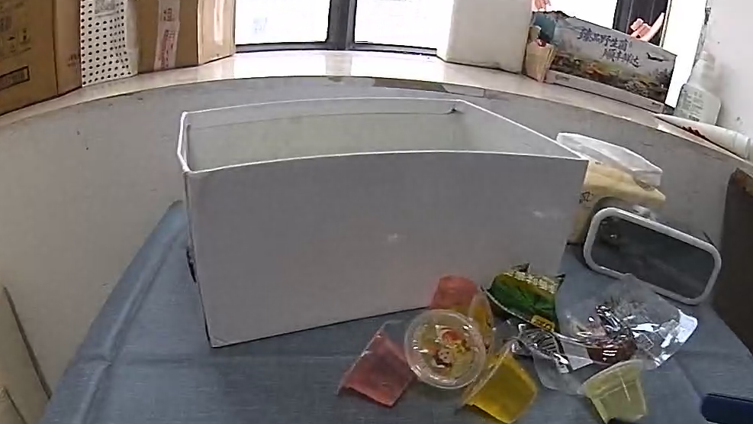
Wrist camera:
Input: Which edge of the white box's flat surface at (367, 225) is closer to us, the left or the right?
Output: Left.
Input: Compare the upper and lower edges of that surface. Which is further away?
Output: Lower.
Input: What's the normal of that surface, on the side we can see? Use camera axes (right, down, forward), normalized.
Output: [0.37, 0.39, -0.84]
